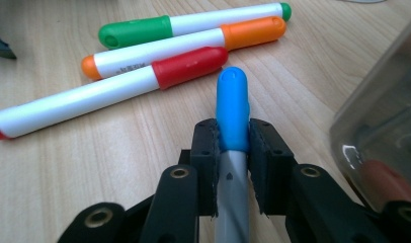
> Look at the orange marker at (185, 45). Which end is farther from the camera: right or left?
The right end
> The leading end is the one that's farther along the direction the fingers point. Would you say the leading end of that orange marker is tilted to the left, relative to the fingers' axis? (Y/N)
N
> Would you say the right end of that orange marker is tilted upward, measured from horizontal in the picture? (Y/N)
Y
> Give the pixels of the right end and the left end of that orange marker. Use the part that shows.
(286, 24) and (81, 67)
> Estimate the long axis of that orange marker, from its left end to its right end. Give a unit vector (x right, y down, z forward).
(0.95, -0.27, 0.15)
